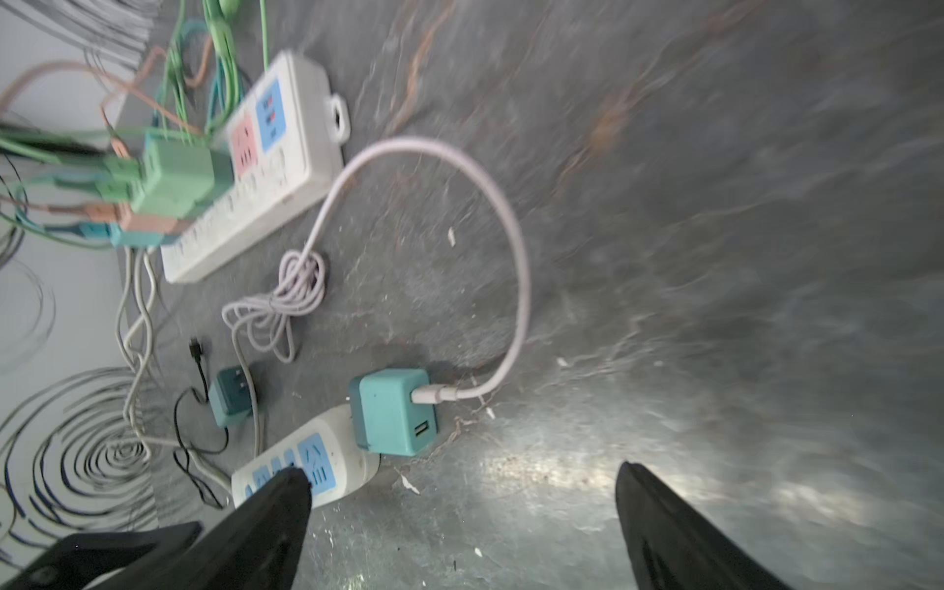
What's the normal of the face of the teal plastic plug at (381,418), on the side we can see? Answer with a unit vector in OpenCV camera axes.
[-0.48, 0.07, -0.88]
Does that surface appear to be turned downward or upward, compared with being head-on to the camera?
Down.
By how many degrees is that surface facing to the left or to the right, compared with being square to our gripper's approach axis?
Left by 33 degrees.
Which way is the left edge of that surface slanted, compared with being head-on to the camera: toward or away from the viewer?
Away.
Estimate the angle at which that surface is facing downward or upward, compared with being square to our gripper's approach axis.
Up by 22 degrees.
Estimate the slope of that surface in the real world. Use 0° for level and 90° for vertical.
4 degrees.
